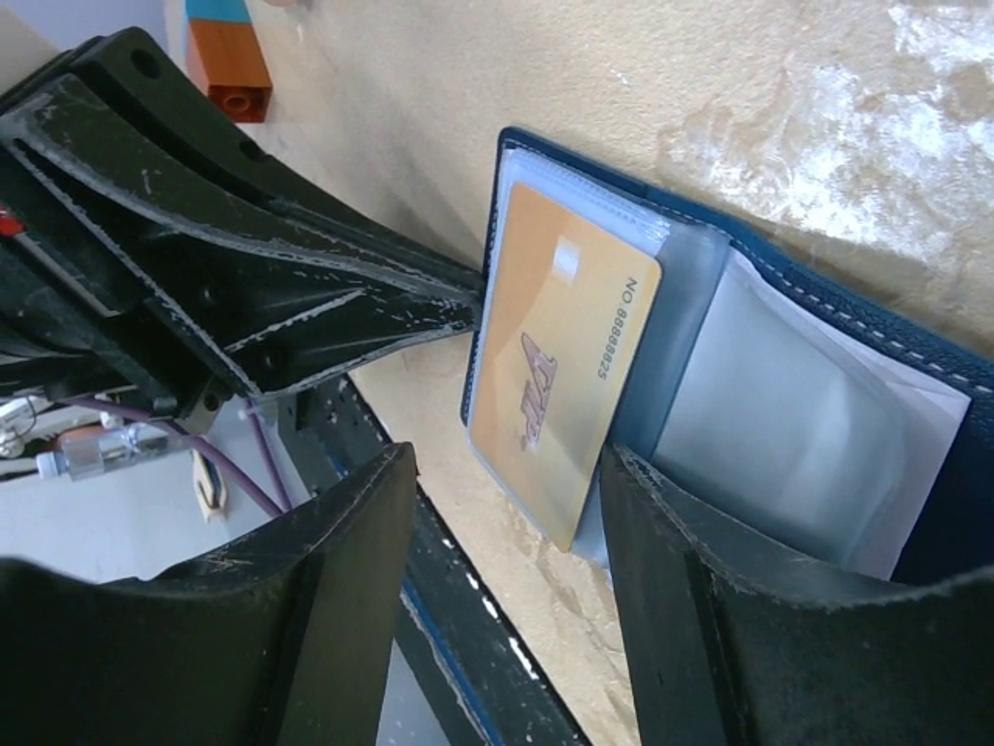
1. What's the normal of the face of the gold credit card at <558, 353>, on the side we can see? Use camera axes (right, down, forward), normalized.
[-0.84, 0.18, -0.51]
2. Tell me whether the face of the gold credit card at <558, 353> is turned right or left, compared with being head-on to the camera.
Left.
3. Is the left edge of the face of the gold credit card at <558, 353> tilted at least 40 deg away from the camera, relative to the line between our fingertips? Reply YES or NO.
YES
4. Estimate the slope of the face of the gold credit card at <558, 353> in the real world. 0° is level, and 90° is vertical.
3 deg.
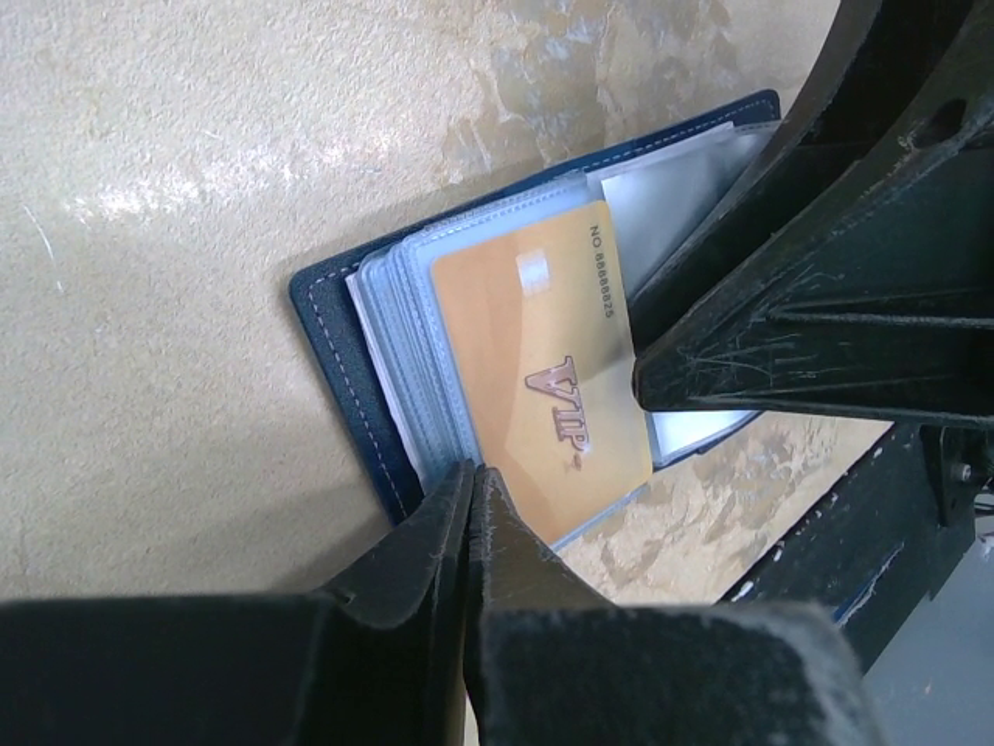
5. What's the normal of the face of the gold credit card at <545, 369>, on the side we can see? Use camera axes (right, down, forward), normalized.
[0.52, 0.17, -0.84]
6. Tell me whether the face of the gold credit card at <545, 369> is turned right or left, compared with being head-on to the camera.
Right.
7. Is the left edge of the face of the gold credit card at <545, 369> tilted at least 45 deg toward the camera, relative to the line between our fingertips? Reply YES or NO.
NO
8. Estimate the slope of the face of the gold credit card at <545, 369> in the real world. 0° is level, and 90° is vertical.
4 deg.
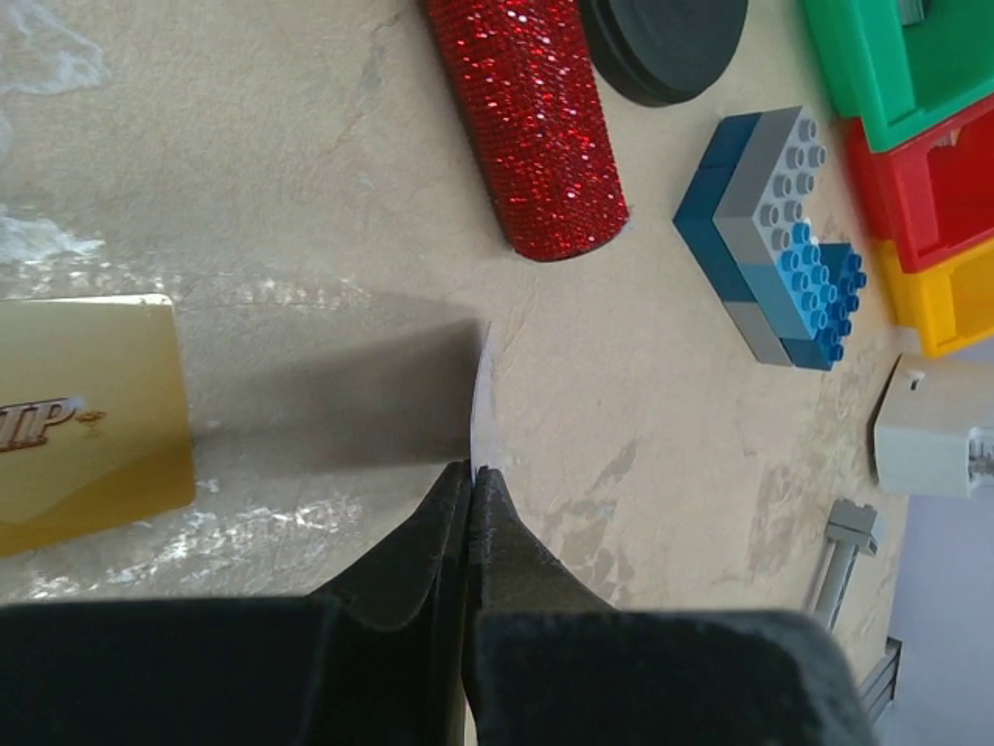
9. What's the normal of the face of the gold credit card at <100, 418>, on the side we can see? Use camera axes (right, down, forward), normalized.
[0.66, 0.14, -0.74]
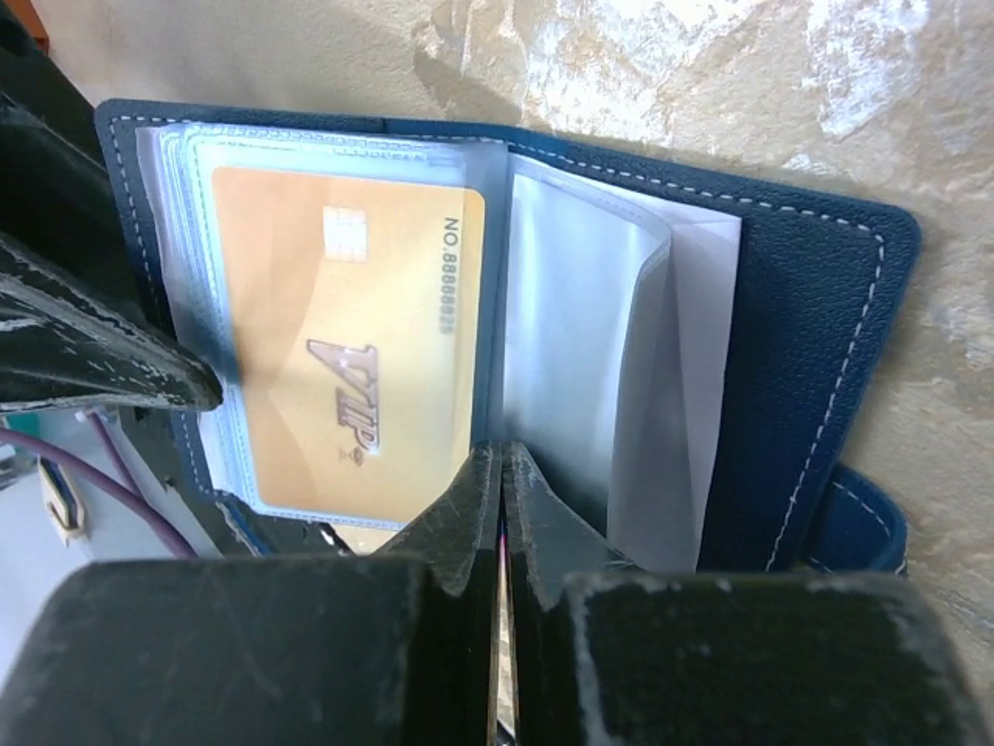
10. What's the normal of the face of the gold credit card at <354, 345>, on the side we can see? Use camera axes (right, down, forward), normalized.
[-0.15, 0.46, -0.88]
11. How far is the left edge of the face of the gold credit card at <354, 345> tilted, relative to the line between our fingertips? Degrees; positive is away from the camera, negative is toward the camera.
7
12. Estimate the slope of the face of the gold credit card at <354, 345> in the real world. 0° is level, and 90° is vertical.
34 deg.
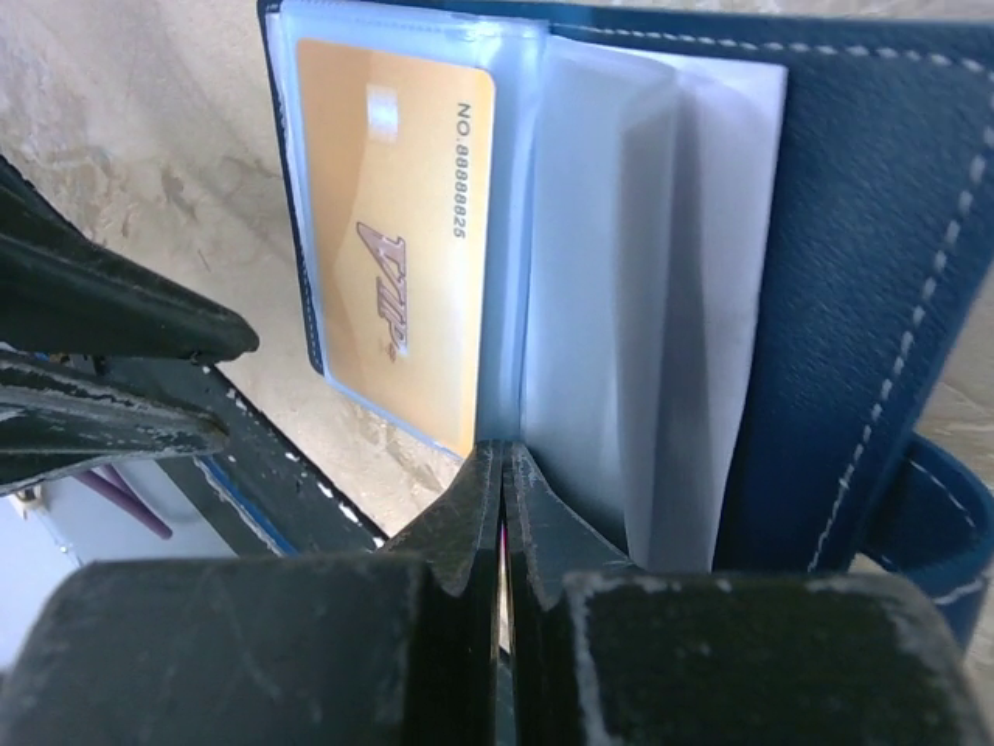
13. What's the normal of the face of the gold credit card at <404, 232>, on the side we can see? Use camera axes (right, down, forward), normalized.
[-0.64, 0.37, -0.67]
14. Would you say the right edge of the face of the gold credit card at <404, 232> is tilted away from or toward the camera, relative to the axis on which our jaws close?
Toward.
